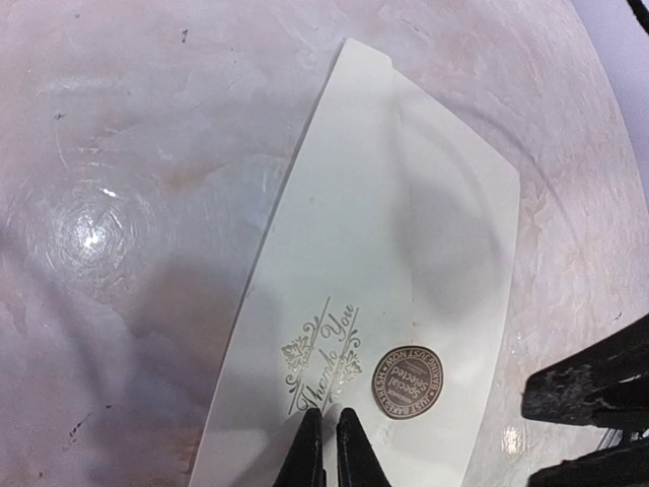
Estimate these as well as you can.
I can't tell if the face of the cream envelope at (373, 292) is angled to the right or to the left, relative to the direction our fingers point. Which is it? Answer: Right
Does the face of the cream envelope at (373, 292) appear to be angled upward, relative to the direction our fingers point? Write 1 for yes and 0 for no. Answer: 1
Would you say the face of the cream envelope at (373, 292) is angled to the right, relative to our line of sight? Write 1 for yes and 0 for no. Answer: 1
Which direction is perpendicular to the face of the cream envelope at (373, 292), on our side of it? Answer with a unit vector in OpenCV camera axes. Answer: (0.47, -0.13, -0.88)
